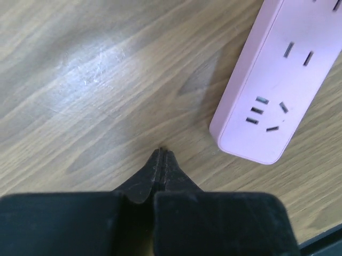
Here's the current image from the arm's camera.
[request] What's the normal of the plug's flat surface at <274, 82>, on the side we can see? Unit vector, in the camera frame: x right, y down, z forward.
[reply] x=0.04, y=0.31, z=-0.95
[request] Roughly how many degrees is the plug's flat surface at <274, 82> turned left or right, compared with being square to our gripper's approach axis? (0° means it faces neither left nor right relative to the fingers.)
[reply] 3° right
